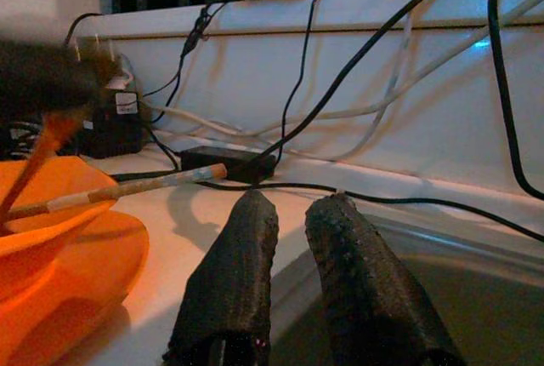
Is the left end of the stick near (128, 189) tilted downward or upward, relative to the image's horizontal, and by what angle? 12° downward
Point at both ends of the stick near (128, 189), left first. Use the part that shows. (5, 214) and (226, 168)
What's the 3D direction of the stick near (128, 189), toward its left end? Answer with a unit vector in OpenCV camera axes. x=-0.98, y=0.21, z=-0.05
